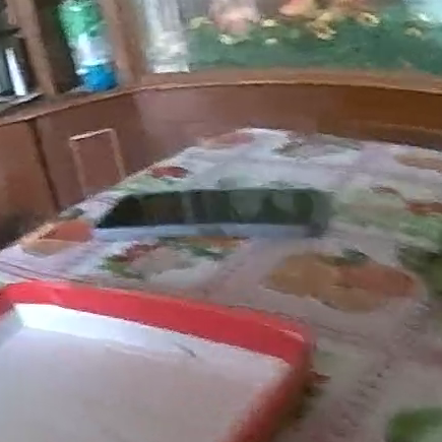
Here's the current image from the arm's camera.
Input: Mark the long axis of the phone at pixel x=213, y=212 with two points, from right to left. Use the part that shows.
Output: x=330, y=215 and x=95, y=217
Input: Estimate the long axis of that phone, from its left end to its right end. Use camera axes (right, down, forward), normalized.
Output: x=0.96, y=0.00, z=-0.29
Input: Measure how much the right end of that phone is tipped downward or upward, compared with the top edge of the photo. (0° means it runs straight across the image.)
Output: 0°.
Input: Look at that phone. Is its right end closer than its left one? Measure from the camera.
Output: Yes.
